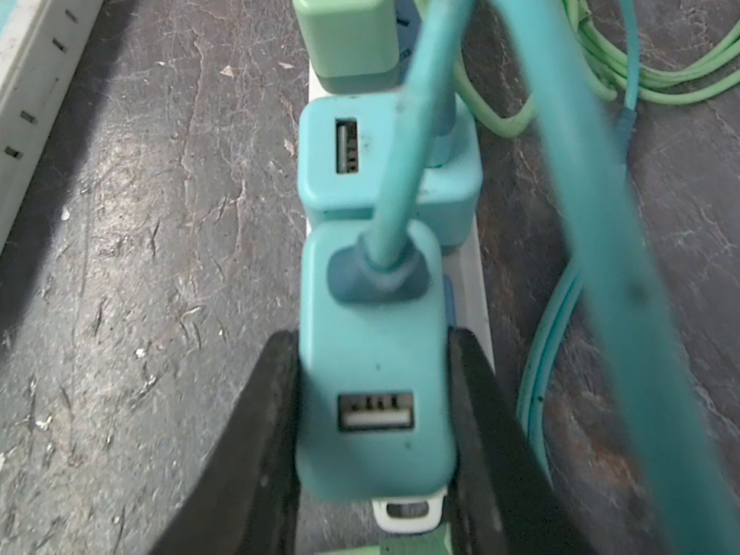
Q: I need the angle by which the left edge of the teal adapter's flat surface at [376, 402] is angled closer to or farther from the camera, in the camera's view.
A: Farther from the camera by 1°.
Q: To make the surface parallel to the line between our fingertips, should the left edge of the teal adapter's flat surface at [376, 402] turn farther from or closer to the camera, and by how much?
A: Turn it closer to the camera by 1°.
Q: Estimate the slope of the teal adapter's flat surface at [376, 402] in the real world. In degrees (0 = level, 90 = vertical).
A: 9°.
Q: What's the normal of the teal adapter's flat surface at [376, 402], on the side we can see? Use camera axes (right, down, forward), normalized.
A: [-0.02, 0.02, -1.00]
